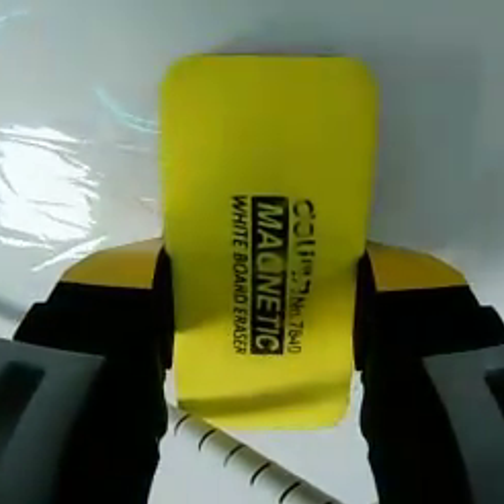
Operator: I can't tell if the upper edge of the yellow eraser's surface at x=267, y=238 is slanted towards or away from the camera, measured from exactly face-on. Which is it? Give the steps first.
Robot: Normal (right, down, forward): [-0.02, 0.37, -0.93]
Result: Towards the camera.
